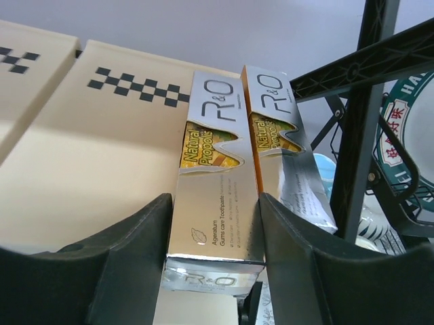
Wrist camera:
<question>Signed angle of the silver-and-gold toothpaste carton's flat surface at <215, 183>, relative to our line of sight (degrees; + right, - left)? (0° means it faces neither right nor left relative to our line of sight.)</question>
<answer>15</answer>
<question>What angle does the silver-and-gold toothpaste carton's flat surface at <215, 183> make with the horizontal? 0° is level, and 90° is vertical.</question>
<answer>4 degrees</answer>
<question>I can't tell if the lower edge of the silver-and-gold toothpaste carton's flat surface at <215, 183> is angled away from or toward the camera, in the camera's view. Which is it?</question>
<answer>toward the camera</answer>
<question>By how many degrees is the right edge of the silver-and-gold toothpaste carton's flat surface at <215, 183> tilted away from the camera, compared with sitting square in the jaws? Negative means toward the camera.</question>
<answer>12</answer>
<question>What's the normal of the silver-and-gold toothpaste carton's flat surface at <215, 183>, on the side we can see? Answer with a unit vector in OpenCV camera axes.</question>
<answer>(0.20, -0.69, -0.70)</answer>
